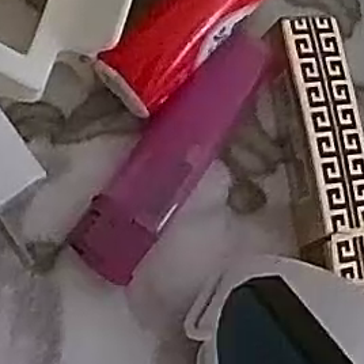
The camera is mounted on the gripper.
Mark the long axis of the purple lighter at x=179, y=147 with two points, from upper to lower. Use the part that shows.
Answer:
x=265, y=25 and x=87, y=266
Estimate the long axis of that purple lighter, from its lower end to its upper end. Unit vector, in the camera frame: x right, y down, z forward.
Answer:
[0.55, -0.74, 0.39]
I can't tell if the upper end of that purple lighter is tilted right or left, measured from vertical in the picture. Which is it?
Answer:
right
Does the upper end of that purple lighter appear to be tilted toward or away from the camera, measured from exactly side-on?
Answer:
away
